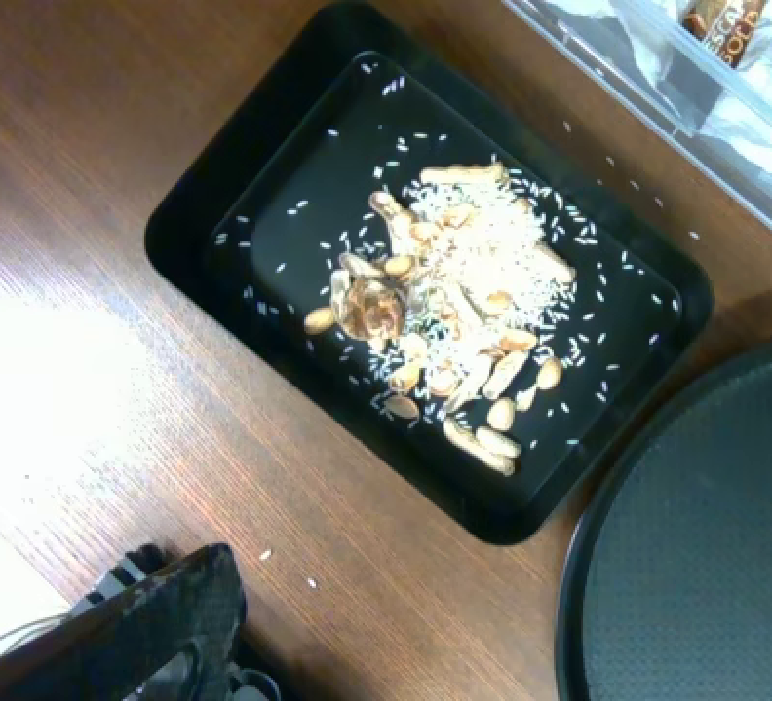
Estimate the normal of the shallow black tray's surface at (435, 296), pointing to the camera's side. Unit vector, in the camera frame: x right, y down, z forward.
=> (-0.27, -0.02, -0.96)
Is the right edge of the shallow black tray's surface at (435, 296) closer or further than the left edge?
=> closer
